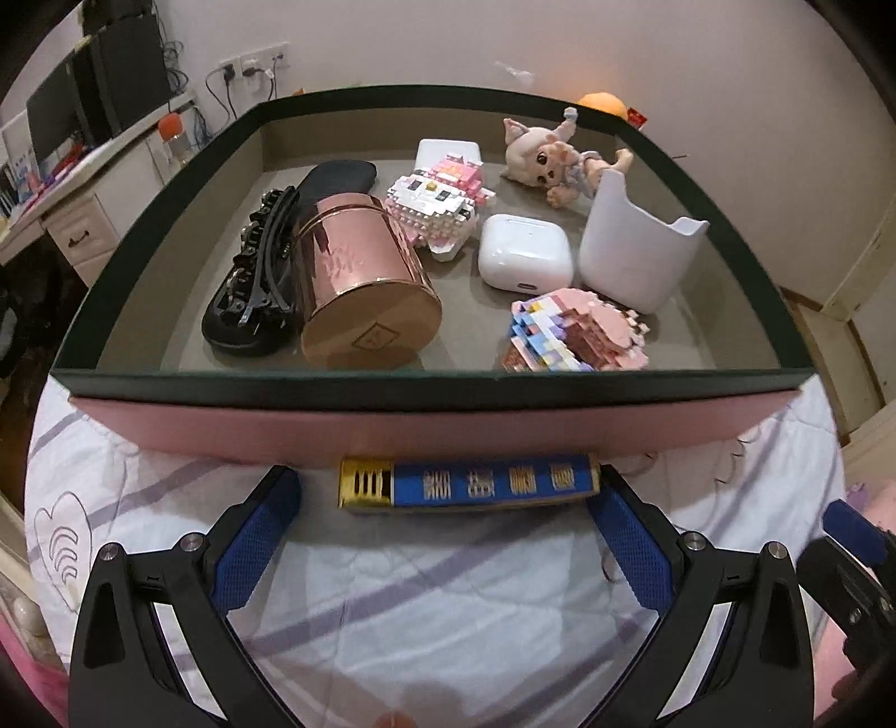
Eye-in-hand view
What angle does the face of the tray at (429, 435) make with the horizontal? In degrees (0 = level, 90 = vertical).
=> 87 degrees
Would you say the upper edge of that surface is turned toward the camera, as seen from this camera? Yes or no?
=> Yes
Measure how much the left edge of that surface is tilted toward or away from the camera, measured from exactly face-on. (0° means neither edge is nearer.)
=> Toward by 3 degrees
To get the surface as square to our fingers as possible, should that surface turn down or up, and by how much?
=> Turn it up by 42 degrees
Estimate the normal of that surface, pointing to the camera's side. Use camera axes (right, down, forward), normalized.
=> (0.05, 0.83, -0.55)
